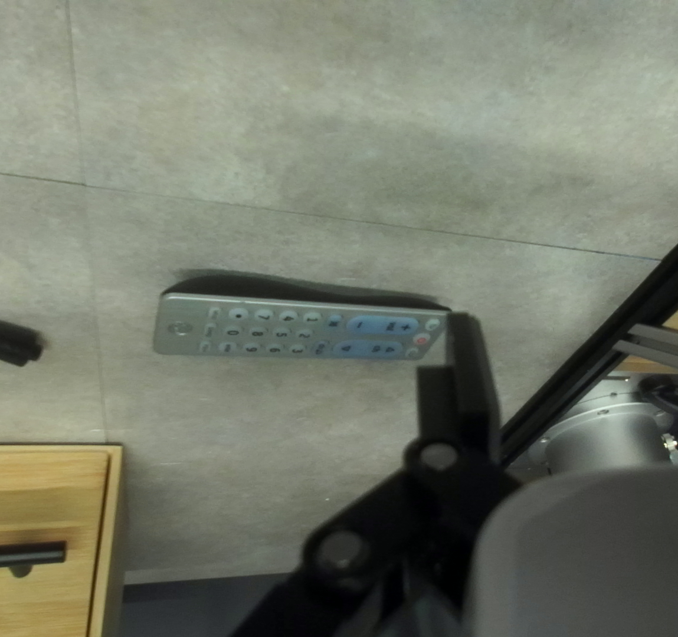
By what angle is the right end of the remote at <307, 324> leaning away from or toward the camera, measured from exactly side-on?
away by 18°
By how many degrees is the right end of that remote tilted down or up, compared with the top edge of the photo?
down by 5°
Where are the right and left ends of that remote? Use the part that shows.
<448, 335> and <155, 311>
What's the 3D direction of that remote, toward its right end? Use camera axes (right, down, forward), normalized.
(0.94, 0.08, 0.34)
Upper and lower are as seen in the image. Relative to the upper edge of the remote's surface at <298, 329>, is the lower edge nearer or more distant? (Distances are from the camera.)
more distant
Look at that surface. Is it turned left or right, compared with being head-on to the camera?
right
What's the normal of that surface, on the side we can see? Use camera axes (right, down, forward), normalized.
(0.17, 0.78, -0.60)
